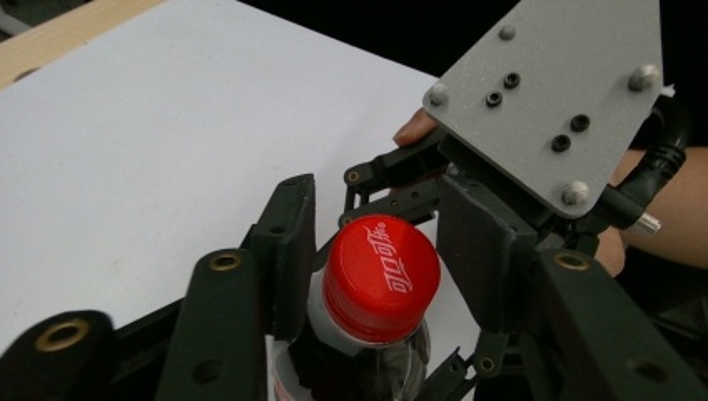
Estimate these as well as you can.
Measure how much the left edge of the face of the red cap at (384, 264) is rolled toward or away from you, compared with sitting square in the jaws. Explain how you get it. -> Normal (right, down, forward): x=0.19, y=-0.60, z=-0.77
Line between the fingertips: x=1.00, y=0.00, z=0.00
Result: Toward me by 11°.
